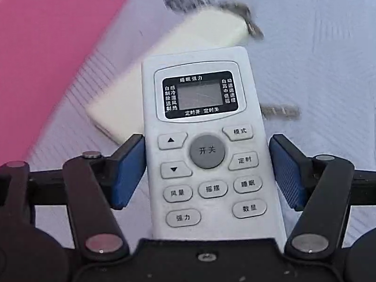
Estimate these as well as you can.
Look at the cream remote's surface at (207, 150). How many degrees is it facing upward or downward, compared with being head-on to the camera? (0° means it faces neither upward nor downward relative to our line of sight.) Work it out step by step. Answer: Normal (right, down, forward): [-0.04, -0.26, -0.96]
Result: Up by 14°
